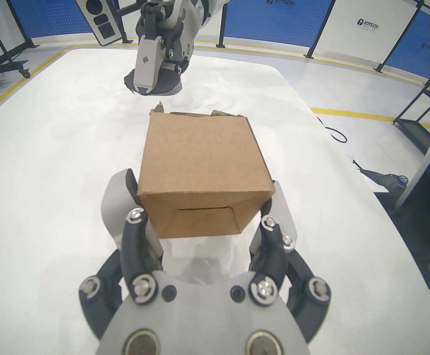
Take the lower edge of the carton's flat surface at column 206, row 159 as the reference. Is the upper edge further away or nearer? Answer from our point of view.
further away

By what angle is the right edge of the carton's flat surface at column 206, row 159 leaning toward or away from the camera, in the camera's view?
away by 6 degrees

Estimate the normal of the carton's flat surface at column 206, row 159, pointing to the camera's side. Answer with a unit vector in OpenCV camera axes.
[0.13, -0.59, -0.80]

